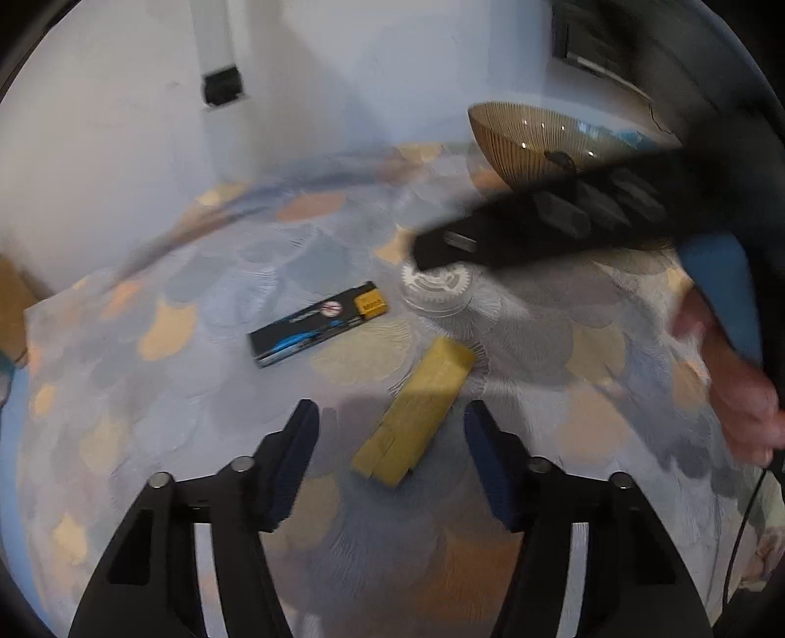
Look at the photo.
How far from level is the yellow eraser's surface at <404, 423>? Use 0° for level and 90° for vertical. 1°
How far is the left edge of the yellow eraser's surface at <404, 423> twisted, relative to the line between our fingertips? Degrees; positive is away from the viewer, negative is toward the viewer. 3
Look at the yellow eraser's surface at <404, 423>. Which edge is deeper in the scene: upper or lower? upper
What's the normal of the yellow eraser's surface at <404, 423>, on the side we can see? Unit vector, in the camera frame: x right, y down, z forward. x=-0.02, y=-0.62, z=-0.79
